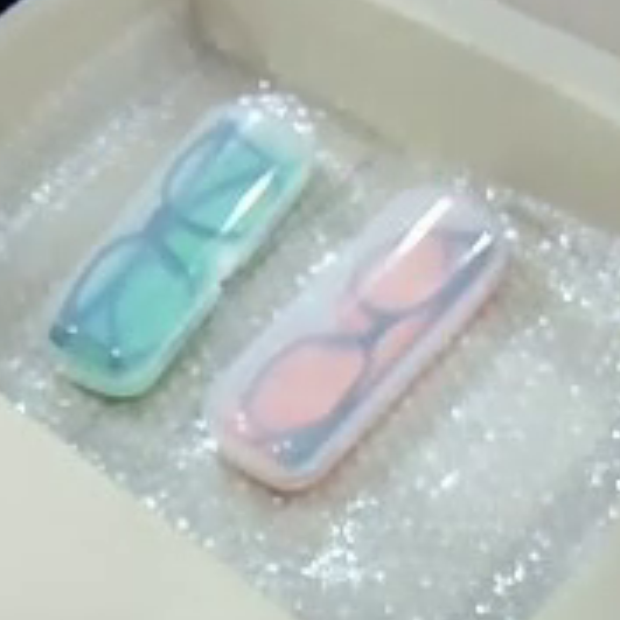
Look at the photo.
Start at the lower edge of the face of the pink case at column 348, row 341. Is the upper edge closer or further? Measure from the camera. further
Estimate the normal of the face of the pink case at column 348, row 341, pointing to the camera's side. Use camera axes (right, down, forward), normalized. (-0.03, -0.52, -0.85)
